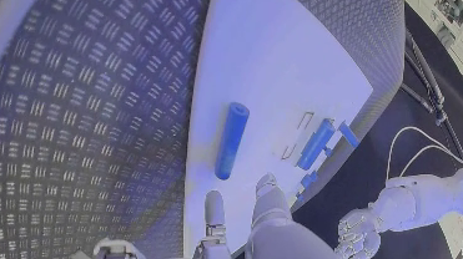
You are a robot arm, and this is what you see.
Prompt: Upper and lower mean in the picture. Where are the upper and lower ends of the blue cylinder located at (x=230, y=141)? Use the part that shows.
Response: (x=239, y=104) and (x=221, y=179)

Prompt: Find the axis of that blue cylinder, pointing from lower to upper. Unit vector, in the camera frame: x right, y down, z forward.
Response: [0.25, -0.84, -0.48]

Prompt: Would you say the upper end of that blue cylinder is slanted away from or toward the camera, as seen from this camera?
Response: toward

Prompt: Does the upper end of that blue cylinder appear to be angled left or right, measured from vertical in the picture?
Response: right

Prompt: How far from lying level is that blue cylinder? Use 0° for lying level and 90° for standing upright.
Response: 2 degrees

